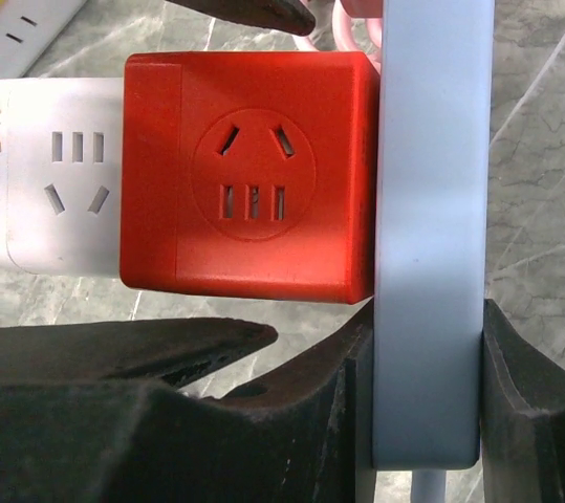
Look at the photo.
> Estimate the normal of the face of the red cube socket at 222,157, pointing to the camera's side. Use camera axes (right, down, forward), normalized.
x=-0.43, y=0.03, z=-0.90
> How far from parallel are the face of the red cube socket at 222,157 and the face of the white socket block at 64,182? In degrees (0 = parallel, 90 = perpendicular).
6 deg
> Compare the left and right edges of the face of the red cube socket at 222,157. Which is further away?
left
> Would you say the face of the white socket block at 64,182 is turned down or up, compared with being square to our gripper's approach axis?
up
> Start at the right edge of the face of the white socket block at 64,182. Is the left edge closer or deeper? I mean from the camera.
deeper
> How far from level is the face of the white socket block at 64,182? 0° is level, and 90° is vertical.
17 deg
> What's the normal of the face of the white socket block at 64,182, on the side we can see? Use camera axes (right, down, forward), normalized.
x=-0.39, y=0.12, z=-0.91
